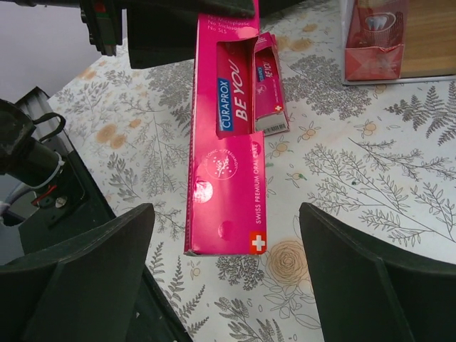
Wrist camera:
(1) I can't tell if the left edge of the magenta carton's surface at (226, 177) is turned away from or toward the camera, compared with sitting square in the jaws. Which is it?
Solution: Toward.
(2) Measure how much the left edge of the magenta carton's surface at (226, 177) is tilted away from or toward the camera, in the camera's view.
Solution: Toward by 9 degrees.
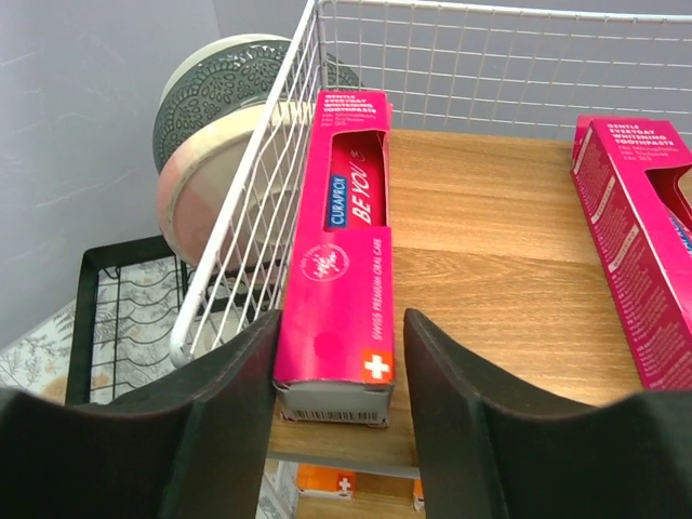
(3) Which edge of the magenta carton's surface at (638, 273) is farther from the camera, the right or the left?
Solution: Left.
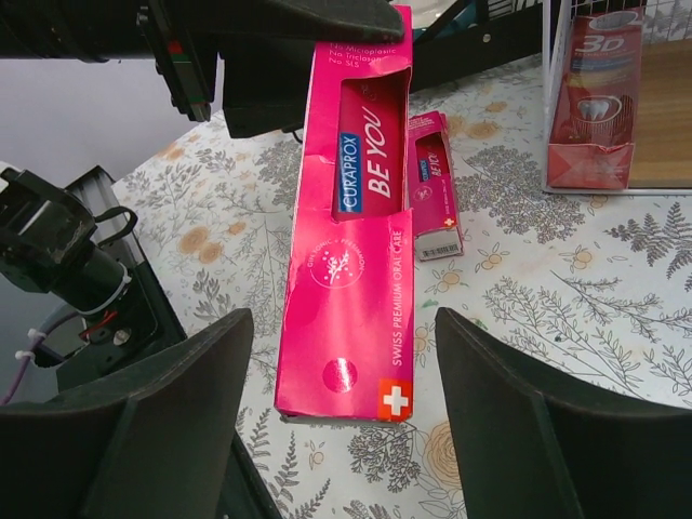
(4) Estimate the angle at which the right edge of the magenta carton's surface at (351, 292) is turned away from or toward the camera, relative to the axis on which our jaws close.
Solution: Toward by 1 degree.
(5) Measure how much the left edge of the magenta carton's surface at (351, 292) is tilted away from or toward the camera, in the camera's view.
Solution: 0 degrees.
